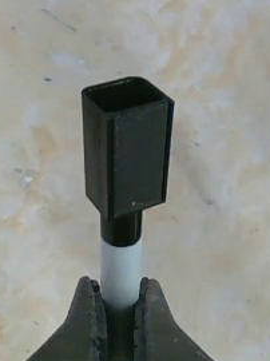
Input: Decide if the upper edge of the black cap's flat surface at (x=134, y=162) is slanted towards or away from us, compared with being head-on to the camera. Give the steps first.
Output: Normal (right, down, forward): x=0.45, y=0.56, z=-0.70
Result: towards
